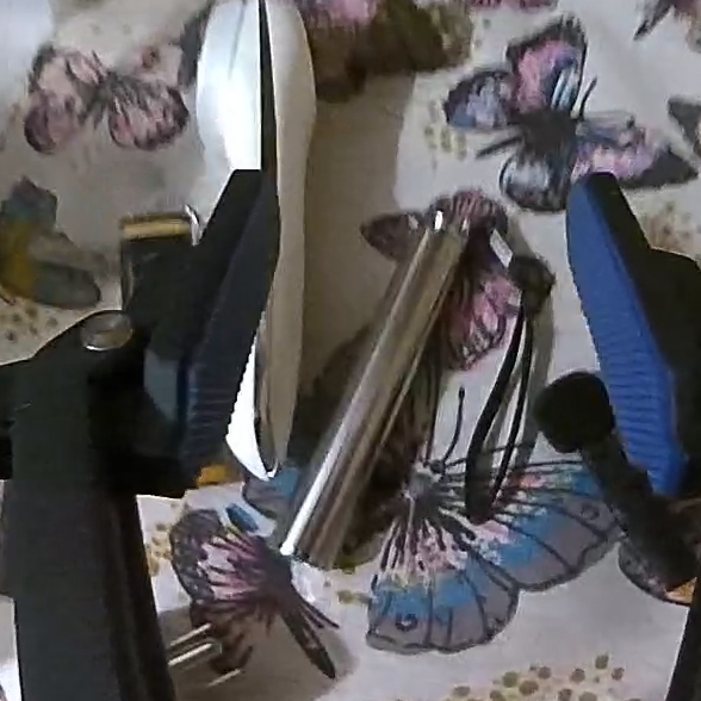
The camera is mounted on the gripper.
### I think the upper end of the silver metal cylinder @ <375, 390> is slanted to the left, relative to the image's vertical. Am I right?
no

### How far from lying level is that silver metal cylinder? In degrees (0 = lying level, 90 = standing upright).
2 degrees

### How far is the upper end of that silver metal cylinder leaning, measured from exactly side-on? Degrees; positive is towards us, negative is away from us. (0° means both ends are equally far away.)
-19

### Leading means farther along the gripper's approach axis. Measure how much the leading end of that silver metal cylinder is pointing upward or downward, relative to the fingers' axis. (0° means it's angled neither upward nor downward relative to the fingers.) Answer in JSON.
{"direction": "up", "degrees": 26}

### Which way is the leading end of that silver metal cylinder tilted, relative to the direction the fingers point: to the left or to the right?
right

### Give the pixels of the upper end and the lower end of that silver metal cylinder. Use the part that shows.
<450, 213> and <297, 562>

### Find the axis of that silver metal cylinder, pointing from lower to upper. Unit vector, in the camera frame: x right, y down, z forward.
(0.39, -0.86, 0.34)

